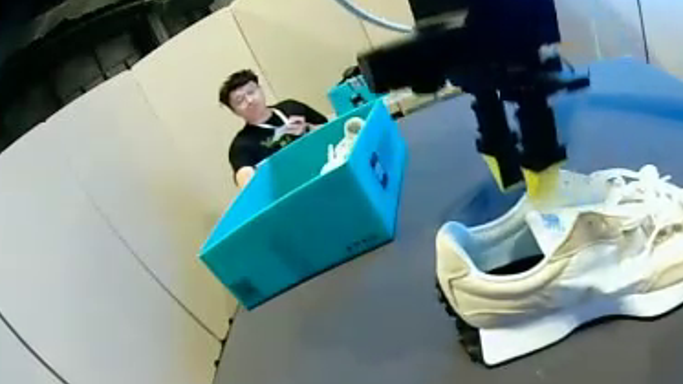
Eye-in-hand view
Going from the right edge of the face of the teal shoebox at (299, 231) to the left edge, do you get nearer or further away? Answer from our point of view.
Further away
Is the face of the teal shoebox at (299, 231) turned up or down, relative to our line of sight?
Down
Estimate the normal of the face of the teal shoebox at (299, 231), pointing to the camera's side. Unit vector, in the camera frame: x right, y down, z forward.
[-0.15, 0.48, -0.87]
